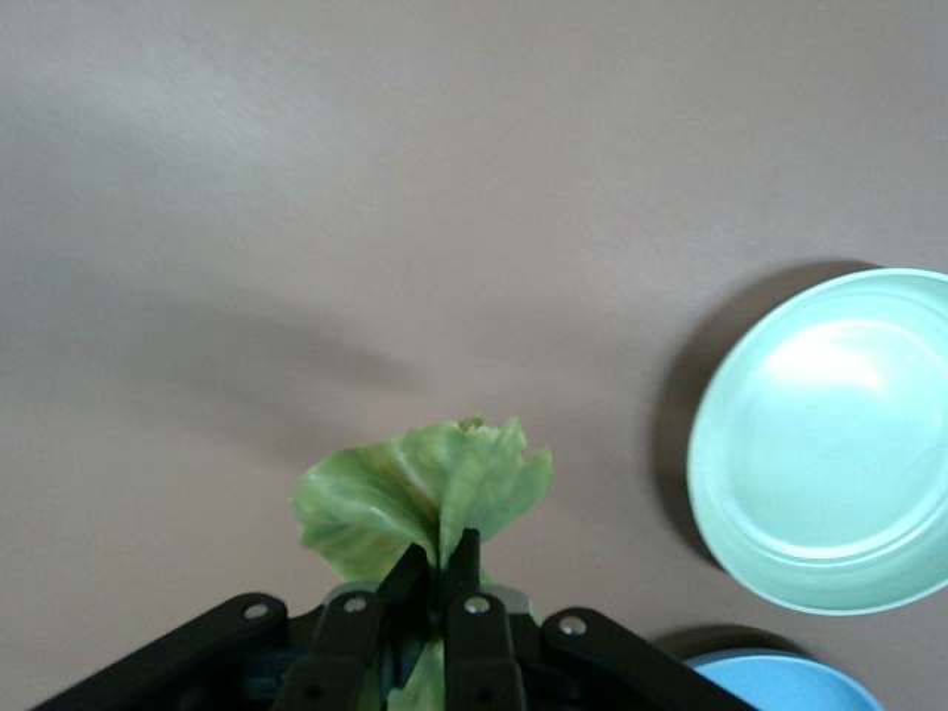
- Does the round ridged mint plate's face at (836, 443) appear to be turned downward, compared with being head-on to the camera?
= Yes
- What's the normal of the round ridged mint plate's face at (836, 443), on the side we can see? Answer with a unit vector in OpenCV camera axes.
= [0.03, 0.21, -0.98]
